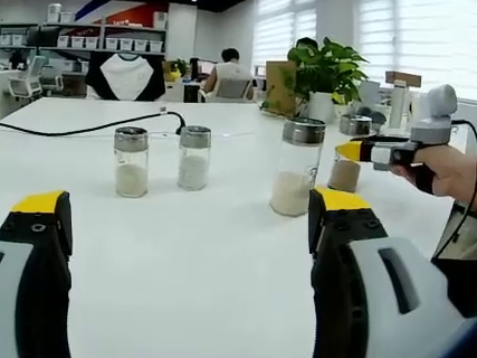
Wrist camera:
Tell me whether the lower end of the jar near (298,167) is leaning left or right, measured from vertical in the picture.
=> left
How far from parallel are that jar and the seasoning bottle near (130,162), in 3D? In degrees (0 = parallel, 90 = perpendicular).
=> 4°
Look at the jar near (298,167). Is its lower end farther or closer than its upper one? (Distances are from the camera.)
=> farther
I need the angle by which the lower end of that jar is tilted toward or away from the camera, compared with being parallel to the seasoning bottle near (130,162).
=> toward by 2°
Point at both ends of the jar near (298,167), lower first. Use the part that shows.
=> (285,215) and (307,118)
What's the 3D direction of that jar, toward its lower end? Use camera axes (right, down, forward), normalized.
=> [-0.15, 0.91, 0.39]
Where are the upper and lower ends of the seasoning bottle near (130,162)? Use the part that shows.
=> (130,127) and (132,197)
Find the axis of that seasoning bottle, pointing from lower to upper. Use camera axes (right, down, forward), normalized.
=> [0.09, -0.91, -0.41]
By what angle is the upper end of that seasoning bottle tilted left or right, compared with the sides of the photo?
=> left by 2°
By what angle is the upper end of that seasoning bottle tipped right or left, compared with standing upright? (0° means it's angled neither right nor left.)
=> left by 1°
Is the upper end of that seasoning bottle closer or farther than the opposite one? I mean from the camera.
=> closer
